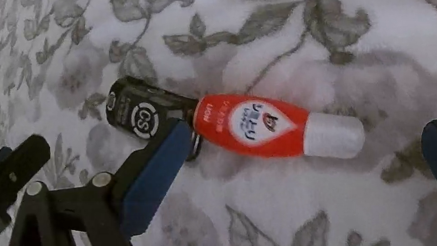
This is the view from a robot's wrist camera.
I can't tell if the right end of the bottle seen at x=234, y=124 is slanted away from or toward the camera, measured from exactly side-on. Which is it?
Toward the camera.
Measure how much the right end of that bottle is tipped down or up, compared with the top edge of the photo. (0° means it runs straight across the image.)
Down by 10 deg.
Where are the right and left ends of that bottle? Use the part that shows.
x=363, y=140 and x=108, y=94
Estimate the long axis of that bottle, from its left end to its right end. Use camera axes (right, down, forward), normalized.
(0.90, 0.16, -0.41)
